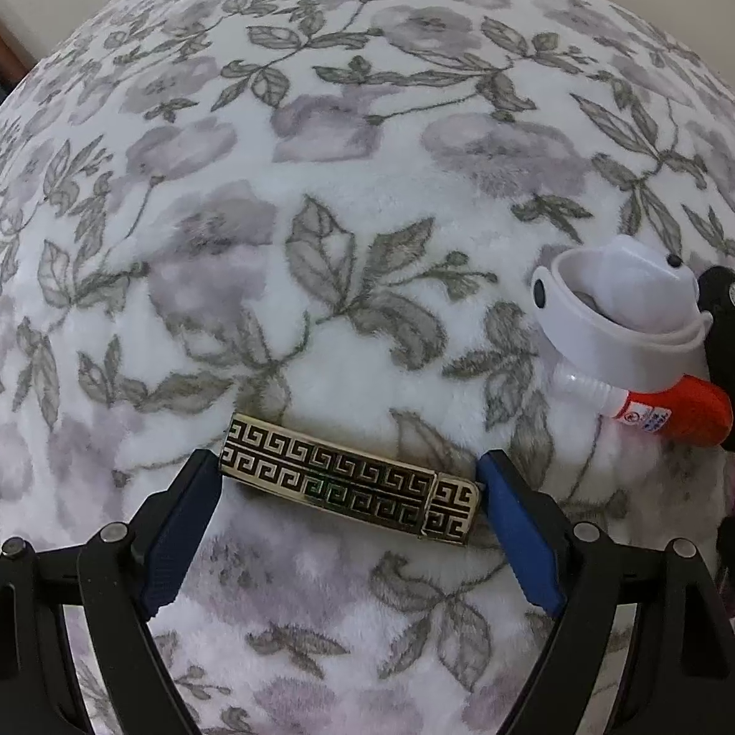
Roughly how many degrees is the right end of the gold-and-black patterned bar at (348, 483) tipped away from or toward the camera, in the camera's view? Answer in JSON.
{"direction": "toward", "degrees": 3}

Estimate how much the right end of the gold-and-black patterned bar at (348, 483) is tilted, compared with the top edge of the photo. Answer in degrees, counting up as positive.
-17

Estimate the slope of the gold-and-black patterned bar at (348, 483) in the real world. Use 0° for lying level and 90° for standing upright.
2°

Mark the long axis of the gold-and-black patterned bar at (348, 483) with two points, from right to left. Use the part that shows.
(475, 516) and (224, 439)

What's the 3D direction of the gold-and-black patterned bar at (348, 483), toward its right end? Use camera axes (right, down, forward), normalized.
(0.96, 0.27, -0.09)

